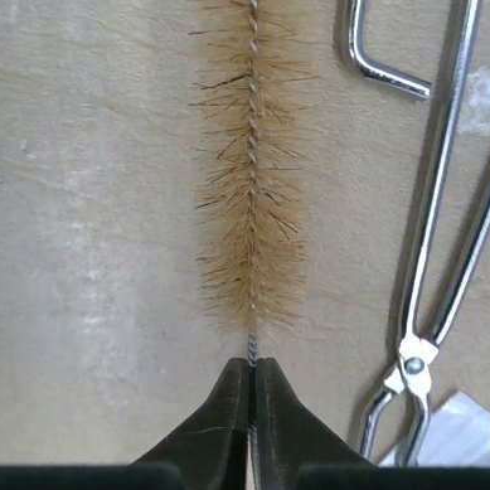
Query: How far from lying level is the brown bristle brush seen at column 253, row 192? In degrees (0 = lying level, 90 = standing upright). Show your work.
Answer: Ends: lower column 254, row 363; upper column 253, row 0
Axis, upper to lower (right, down, forward): x=0.01, y=0.96, z=0.26
Up: x=-0.03, y=0.26, z=-0.96
Result: 0 deg
